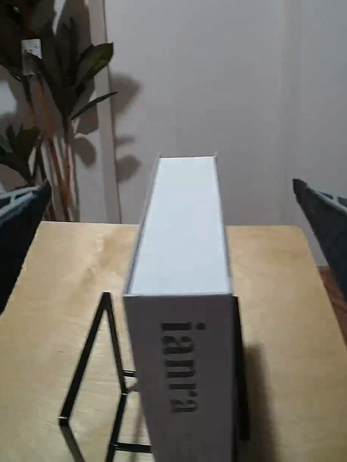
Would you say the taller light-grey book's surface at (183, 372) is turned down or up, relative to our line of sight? down
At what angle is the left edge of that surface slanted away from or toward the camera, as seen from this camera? away by 4 degrees
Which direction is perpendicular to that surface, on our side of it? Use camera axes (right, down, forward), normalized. x=-0.07, y=0.57, z=-0.82
